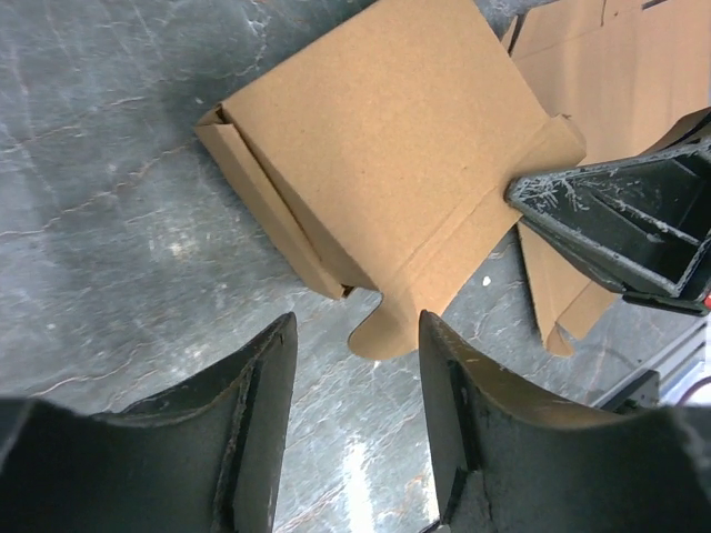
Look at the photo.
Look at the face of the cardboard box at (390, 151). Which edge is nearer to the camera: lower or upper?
the lower edge
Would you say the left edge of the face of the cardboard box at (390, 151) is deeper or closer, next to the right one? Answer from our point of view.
closer
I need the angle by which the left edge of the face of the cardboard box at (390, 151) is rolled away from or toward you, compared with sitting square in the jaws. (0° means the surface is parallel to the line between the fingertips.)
toward me by 26 degrees
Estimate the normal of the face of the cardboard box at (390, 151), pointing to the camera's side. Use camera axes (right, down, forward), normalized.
x=0.42, y=-0.07, z=-0.90
